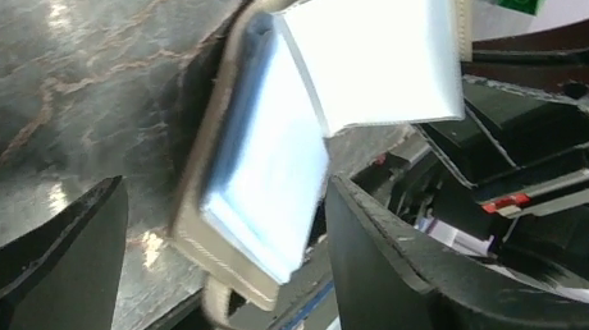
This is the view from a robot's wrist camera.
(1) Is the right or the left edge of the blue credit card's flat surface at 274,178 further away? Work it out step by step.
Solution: Normal (right, down, forward): (0.89, 0.20, -0.40)
Result: right
